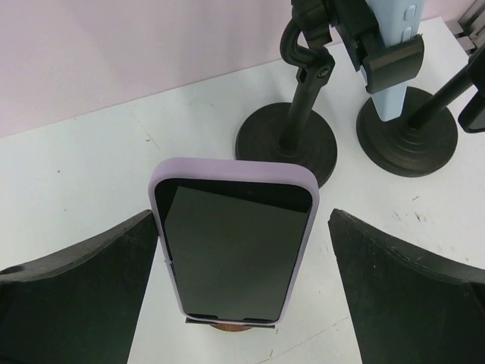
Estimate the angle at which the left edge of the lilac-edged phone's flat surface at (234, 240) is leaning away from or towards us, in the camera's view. Away by 5 deg
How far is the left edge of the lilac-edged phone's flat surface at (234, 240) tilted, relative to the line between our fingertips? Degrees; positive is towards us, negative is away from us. -1
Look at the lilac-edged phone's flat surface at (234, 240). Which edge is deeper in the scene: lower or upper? Lower
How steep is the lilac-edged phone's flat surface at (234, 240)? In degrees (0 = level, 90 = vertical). 62 deg
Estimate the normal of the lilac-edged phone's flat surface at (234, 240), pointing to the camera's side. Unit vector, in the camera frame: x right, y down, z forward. [-0.03, 0.68, -0.73]
